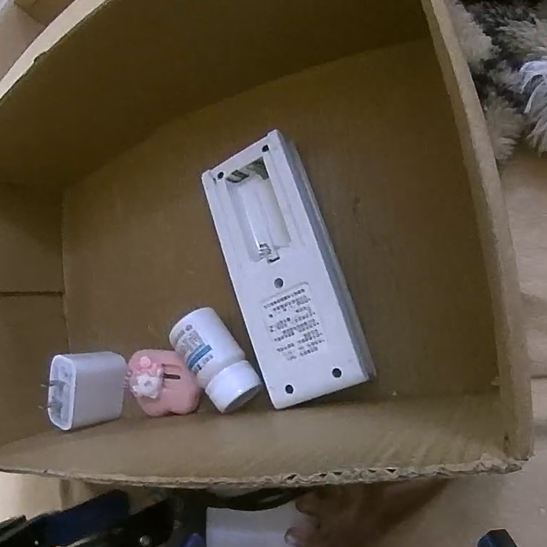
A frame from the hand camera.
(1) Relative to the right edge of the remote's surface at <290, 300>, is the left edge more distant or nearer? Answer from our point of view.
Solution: more distant
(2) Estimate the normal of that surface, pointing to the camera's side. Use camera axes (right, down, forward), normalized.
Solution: [-0.48, -0.10, -0.87]
